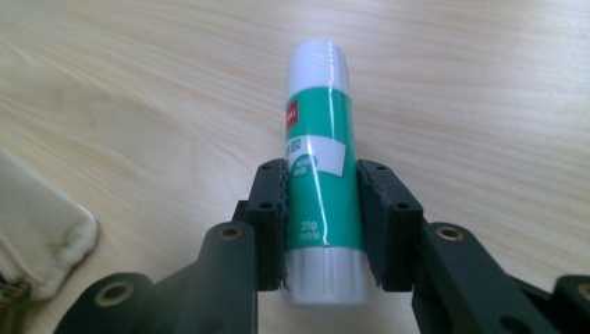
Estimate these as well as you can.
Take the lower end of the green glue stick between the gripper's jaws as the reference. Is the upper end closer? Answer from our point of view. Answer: No.
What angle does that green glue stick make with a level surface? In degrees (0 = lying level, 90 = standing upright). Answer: 7°.
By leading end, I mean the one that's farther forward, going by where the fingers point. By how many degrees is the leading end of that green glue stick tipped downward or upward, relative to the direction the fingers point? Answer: 46° up.
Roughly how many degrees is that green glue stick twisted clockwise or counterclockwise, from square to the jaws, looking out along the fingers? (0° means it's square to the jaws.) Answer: 0°.
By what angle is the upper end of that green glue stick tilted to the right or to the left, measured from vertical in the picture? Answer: 3° left.
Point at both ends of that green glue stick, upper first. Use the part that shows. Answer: (315, 40) and (327, 305)
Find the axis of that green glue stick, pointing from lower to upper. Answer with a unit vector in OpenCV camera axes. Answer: x=0.00, y=-0.89, z=0.45
